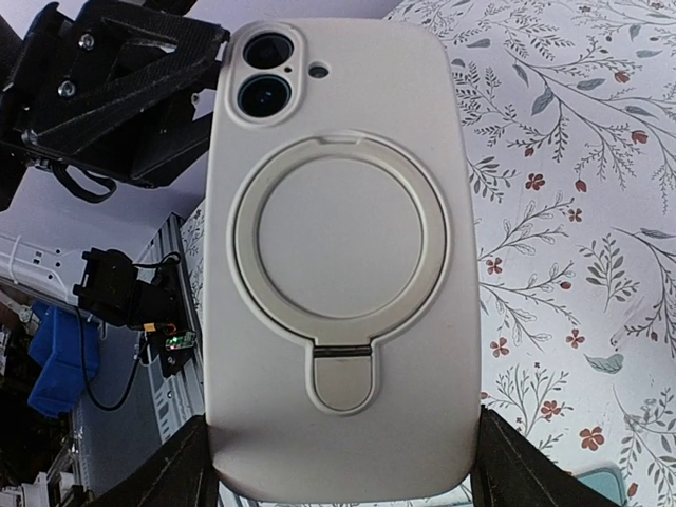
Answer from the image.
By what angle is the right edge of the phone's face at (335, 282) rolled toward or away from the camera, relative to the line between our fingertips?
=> away by 2°
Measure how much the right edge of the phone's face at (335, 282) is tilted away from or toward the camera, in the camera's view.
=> 0°
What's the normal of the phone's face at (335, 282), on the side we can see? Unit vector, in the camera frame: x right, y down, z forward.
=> (0.01, -0.14, -0.99)
